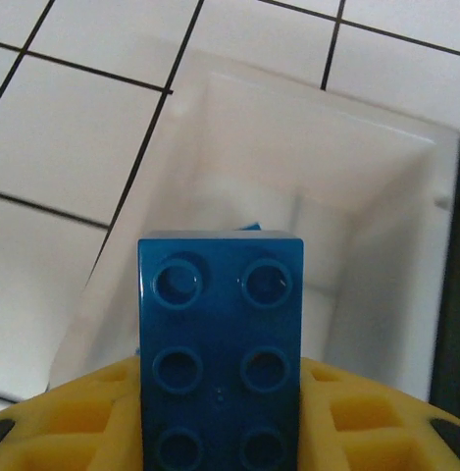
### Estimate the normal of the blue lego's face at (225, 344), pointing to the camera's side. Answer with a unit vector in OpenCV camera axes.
(0.09, 0.08, -0.99)

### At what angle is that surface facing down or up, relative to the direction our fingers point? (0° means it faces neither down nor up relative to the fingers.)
Up by 21°

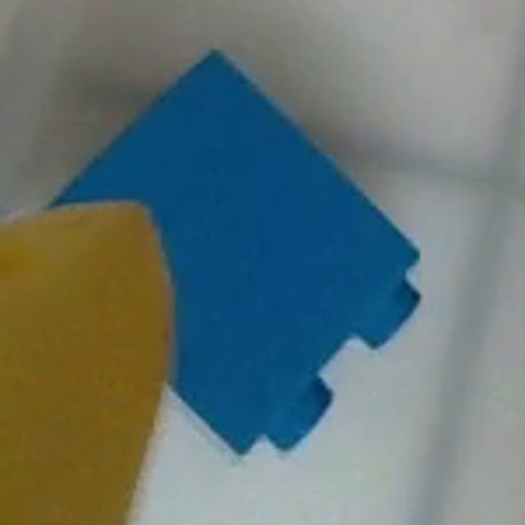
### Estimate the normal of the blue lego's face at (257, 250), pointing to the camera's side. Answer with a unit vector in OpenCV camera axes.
(0.02, 0.03, -1.00)

